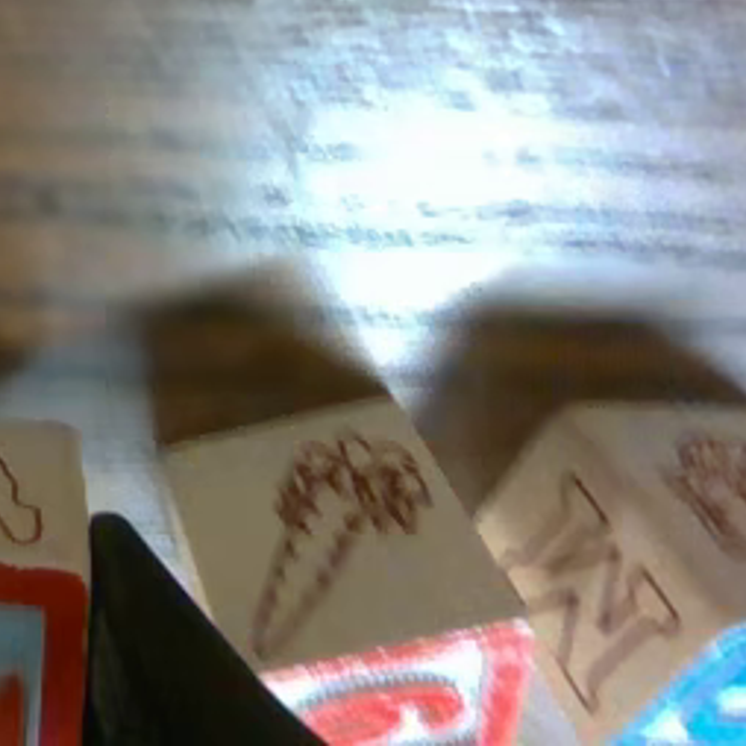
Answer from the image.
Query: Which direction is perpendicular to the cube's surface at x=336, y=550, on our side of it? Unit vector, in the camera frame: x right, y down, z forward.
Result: [0.08, -0.69, -0.72]
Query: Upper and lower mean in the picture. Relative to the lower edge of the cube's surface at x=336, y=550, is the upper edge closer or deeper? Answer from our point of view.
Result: deeper
